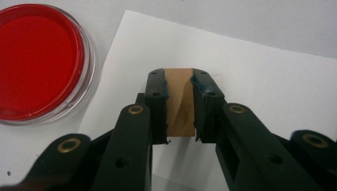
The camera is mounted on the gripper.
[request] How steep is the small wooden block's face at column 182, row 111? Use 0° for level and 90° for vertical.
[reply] 6°.
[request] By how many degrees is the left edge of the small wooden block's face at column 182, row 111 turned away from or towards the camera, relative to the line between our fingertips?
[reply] 1° away.
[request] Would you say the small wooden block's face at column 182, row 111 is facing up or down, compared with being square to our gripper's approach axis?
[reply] Up.
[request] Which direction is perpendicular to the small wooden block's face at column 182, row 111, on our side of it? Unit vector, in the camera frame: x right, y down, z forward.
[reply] x=-0.02, y=-0.08, z=-1.00
